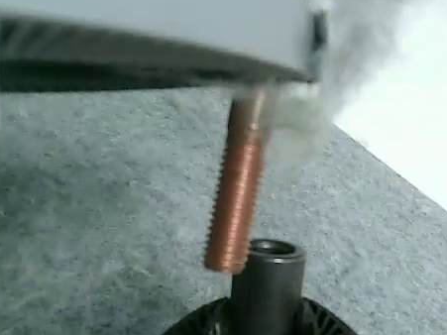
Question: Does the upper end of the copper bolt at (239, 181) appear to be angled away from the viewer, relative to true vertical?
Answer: yes

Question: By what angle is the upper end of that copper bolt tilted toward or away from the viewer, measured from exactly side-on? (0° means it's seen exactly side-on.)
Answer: 4° toward

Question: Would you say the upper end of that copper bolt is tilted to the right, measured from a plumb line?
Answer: no

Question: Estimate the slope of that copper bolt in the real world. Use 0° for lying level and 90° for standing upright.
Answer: 55°

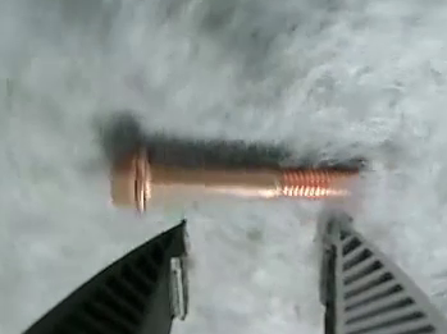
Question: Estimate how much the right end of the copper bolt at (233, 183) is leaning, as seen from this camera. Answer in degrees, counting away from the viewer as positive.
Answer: 0

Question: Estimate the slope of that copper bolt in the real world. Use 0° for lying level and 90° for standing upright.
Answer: 1°

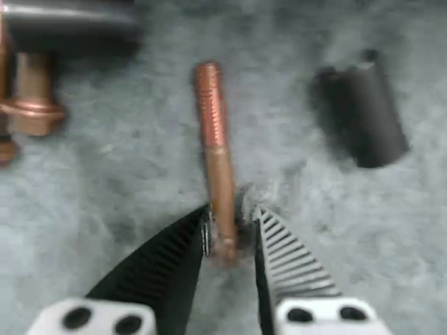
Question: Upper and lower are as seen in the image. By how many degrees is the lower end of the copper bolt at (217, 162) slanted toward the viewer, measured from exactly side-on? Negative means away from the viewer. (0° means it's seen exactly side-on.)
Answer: -18

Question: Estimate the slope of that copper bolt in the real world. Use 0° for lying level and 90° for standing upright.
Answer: 5°

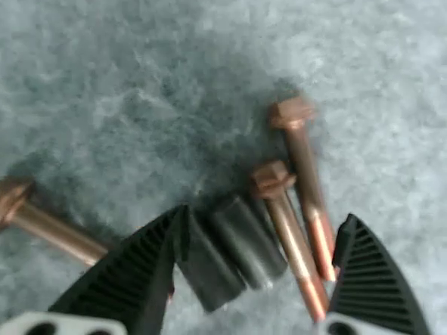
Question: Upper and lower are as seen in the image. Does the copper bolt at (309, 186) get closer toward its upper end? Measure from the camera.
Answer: yes

